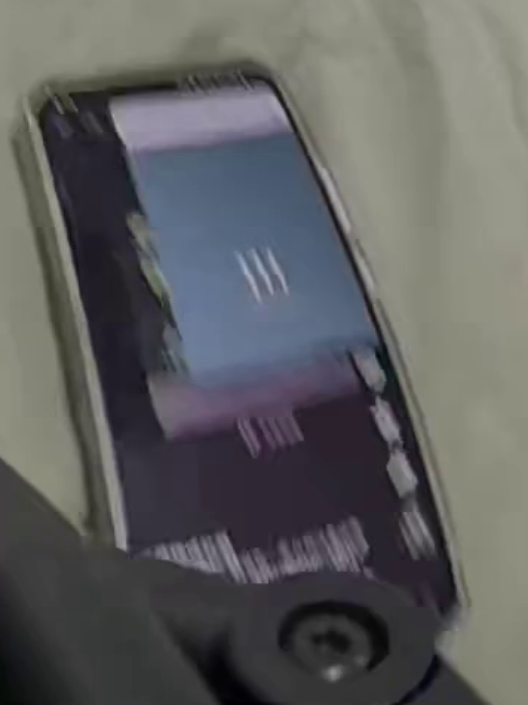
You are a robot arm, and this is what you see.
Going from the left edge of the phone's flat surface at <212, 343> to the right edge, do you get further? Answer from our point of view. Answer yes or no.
Yes.

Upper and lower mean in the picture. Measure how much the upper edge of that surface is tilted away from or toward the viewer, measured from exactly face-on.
25 deg away.

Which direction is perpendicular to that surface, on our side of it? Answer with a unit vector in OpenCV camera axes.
x=0.42, y=-0.38, z=-0.82

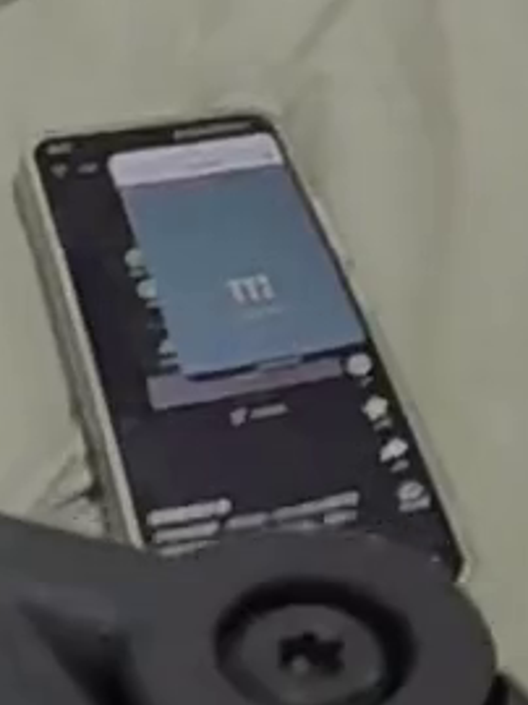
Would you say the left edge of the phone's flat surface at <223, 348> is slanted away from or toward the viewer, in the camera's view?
Toward.

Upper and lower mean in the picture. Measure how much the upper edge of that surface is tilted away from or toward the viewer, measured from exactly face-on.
40 deg away.

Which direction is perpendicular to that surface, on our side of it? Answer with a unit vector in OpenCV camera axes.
x=0.29, y=-0.61, z=-0.74

